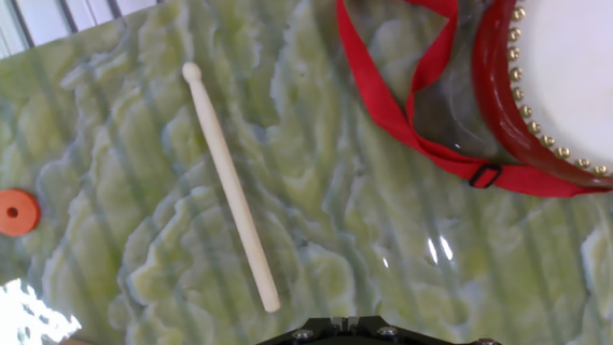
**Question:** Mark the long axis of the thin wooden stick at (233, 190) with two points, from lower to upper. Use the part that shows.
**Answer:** (275, 310) and (188, 62)

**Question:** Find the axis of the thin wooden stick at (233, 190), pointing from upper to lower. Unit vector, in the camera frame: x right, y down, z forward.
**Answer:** [0.31, 0.95, 0.06]

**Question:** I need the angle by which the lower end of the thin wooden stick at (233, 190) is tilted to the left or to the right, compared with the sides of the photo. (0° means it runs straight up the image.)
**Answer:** 19° to the right

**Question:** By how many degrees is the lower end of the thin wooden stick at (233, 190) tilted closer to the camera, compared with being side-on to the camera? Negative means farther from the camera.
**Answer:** -3

